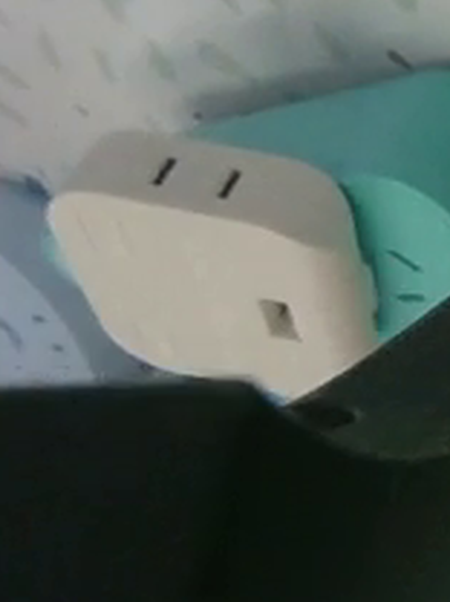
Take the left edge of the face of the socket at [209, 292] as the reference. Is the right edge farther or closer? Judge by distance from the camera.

Closer.

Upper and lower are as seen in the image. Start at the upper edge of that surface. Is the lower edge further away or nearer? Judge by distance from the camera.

Further away.

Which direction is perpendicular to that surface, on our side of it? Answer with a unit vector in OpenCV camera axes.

(-0.36, 0.81, -0.46)

